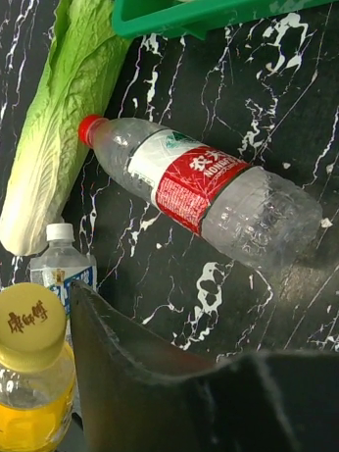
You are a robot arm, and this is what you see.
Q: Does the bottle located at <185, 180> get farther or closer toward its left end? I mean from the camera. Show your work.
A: Ends: left <82, 122>; right <305, 248>
Axis, right to left (right, down, forward): (-0.68, -0.51, 0.52)
Result: Farther.
